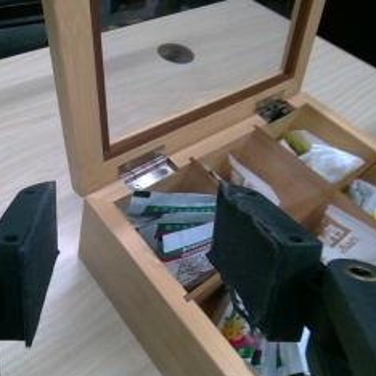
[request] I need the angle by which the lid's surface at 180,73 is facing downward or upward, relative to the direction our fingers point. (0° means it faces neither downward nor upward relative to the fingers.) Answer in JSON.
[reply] {"direction": "down", "degrees": 3}
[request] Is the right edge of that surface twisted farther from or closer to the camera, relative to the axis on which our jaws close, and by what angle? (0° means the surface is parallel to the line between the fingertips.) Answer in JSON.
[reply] {"direction": "farther", "degrees": 34}
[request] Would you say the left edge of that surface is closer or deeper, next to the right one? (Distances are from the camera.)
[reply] Closer
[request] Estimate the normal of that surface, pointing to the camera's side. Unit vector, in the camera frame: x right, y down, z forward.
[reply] [0.71, 0.28, -0.64]
